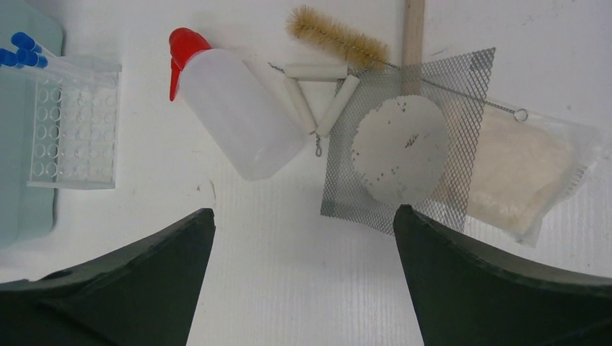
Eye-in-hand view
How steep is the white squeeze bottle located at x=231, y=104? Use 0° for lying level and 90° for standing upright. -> 3 degrees
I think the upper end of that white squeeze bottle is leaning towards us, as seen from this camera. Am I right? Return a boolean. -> false
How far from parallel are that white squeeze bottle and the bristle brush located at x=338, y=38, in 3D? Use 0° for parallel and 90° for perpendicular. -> 17 degrees
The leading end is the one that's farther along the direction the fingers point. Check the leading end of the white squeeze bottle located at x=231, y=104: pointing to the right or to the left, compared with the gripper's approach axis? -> left
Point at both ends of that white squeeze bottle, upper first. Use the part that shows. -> x=170, y=33 and x=284, y=165
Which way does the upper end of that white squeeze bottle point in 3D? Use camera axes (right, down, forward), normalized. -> x=-0.64, y=-0.73, z=0.26
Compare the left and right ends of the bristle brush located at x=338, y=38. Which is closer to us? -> right
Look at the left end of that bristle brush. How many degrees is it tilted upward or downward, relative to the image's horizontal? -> 25 degrees up
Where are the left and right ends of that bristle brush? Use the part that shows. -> x=289, y=16 and x=386, y=61
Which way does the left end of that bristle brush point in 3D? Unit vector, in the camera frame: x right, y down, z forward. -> x=-0.83, y=-0.50, z=0.24
